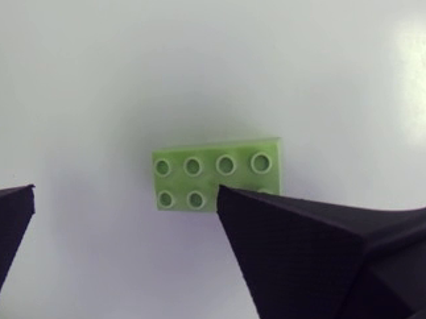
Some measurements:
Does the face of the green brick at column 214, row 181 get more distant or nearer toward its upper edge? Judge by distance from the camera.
nearer
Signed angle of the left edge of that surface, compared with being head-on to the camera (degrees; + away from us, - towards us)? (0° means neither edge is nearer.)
20
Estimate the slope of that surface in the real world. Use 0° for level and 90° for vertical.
1°
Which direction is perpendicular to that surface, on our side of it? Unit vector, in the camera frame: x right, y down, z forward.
(-0.33, 0.19, -0.93)
